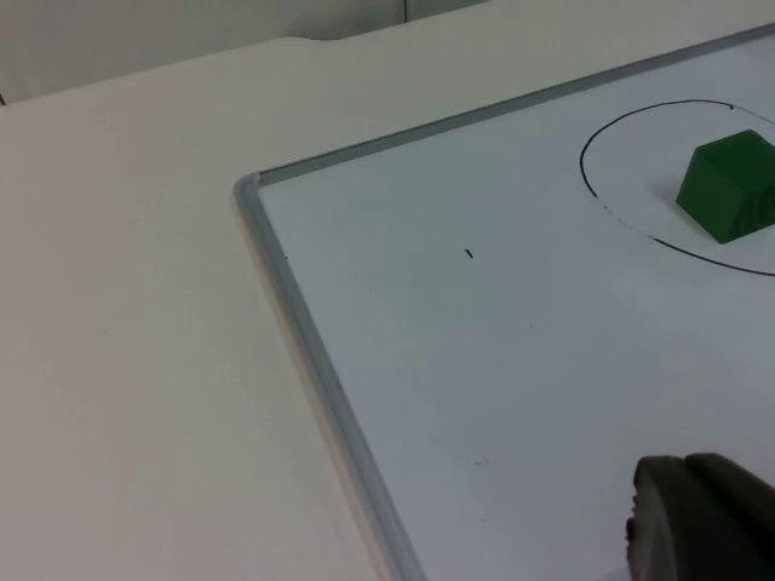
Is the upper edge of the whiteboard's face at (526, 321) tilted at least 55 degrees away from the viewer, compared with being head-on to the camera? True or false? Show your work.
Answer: Normal (right, down, forward): [-0.05, -0.67, -0.74]
Result: false
